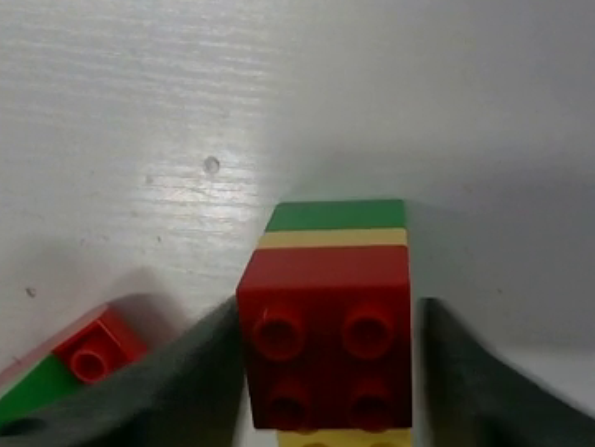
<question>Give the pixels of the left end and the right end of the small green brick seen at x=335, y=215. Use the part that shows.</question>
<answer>x=265, y=218 and x=404, y=211</answer>
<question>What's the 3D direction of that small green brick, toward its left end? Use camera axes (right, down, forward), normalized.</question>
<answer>x=-0.99, y=0.05, z=0.14</answer>
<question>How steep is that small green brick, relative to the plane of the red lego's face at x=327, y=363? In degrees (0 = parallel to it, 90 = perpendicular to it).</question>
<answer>2 deg</answer>
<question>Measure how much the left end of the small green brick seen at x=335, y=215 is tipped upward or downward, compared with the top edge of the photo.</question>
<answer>3 deg down</answer>
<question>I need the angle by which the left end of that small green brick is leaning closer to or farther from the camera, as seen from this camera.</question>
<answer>5 deg farther</answer>
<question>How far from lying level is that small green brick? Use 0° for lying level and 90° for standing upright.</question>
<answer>1 deg</answer>
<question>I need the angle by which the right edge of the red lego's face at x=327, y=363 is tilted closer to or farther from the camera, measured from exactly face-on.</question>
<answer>7 deg closer</answer>
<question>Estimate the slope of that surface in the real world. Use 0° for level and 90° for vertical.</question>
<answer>3 deg</answer>
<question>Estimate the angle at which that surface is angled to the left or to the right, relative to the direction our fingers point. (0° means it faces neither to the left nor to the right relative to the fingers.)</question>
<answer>3 deg left</answer>
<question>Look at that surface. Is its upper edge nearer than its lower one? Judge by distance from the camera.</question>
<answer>yes</answer>
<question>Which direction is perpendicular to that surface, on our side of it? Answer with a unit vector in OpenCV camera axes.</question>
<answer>x=-0.15, y=0.32, z=-0.94</answer>
